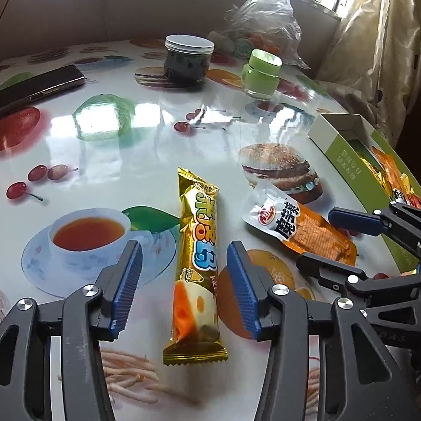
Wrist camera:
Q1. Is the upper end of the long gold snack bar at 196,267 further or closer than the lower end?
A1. further

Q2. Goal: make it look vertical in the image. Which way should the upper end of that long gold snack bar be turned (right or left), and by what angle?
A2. turn it 1 degree left

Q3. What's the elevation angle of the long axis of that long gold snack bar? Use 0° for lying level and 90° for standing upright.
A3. 2 degrees

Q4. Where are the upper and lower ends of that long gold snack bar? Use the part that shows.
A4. 197,167 and 193,365

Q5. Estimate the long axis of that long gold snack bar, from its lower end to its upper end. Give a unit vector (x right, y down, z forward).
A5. (-0.03, -0.82, 0.57)

